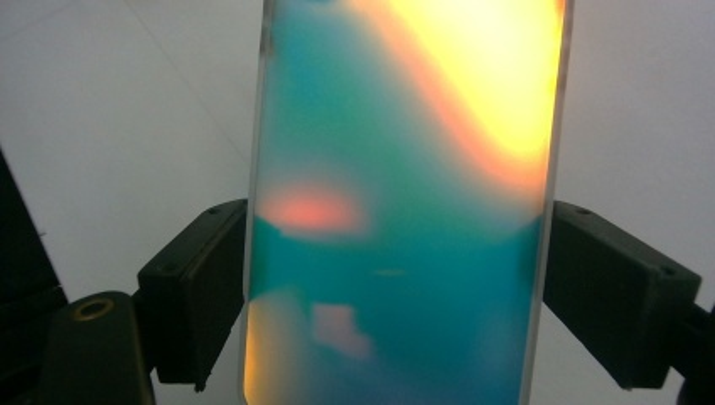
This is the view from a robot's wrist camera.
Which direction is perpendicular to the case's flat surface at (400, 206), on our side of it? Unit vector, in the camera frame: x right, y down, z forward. (-0.02, 0.09, -1.00)
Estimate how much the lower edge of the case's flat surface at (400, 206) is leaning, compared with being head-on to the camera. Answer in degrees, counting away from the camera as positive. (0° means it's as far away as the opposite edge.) 6
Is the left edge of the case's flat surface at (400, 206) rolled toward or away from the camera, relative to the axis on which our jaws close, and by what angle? away by 2°
